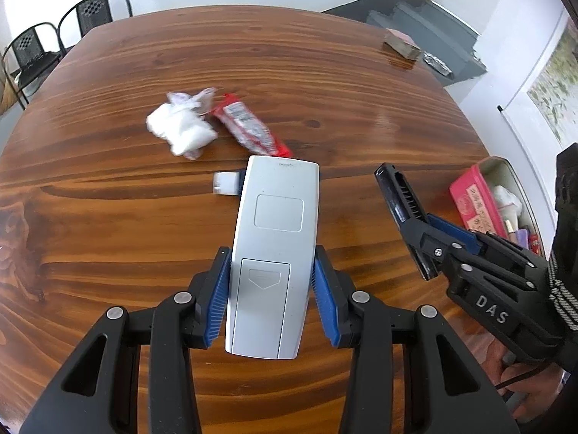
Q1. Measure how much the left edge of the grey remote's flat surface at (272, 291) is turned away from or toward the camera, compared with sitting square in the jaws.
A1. 1° away.

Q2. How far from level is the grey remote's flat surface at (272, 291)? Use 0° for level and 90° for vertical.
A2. 19°.

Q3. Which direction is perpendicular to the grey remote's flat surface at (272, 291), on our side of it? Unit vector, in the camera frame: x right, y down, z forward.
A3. (0.08, -0.09, -0.99)

